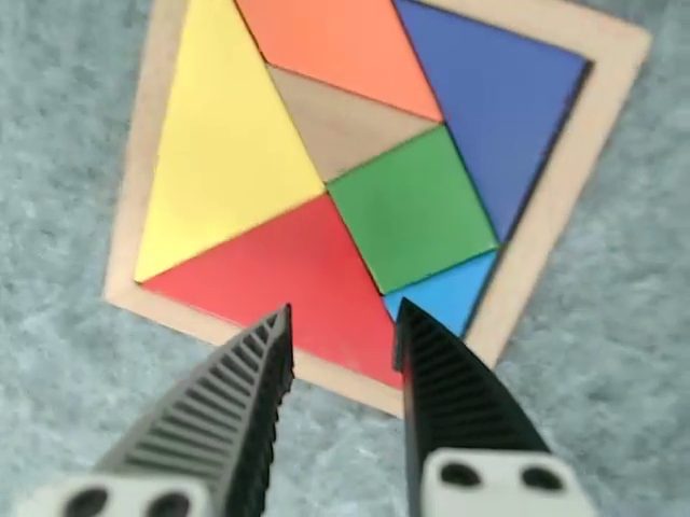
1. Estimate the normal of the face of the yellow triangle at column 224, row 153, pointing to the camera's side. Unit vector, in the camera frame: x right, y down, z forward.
x=-0.18, y=0.28, z=-0.95
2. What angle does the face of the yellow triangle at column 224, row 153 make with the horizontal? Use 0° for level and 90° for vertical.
1°
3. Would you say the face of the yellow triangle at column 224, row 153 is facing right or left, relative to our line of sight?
left
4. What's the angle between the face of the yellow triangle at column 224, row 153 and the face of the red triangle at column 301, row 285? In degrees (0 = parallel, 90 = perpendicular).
3°
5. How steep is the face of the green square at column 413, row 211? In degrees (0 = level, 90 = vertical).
1°
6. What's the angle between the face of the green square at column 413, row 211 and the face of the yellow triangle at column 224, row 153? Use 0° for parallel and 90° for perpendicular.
1°
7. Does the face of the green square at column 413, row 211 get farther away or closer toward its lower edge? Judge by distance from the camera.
farther away
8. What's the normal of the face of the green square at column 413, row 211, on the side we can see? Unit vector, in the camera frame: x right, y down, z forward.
x=-0.16, y=0.27, z=-0.95
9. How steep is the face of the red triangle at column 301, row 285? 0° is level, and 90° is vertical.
4°
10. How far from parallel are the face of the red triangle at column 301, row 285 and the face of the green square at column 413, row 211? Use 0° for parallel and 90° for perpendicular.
3°
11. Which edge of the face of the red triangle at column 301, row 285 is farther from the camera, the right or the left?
left
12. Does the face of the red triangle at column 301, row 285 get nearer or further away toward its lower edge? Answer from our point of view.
further away
